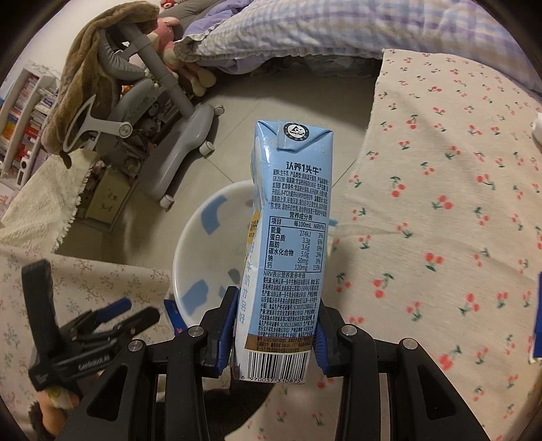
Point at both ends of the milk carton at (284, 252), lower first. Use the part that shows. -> (275, 383) and (289, 121)
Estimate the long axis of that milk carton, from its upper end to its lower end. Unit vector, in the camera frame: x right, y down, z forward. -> x=-0.05, y=1.00, z=-0.08
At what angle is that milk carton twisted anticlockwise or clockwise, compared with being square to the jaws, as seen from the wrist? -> 3° clockwise
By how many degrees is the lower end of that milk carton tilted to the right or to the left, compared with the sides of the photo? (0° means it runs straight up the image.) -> 3° left
